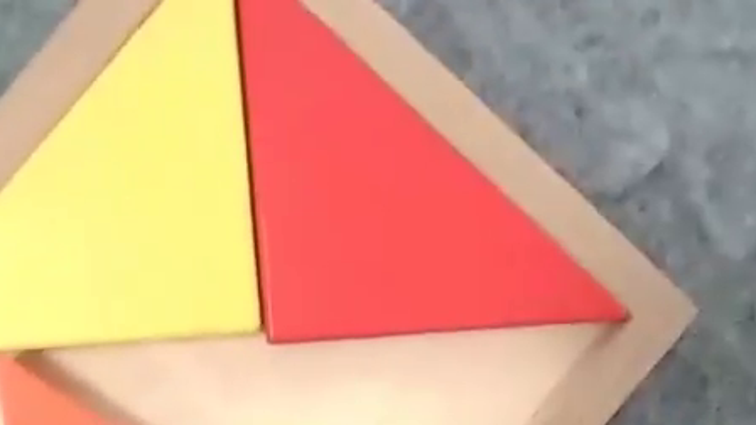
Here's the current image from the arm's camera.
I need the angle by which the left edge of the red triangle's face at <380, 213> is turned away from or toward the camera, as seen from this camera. 11° toward the camera
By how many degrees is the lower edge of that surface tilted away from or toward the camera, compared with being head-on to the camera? 9° toward the camera
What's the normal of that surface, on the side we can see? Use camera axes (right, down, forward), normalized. [0.19, -0.16, -0.97]
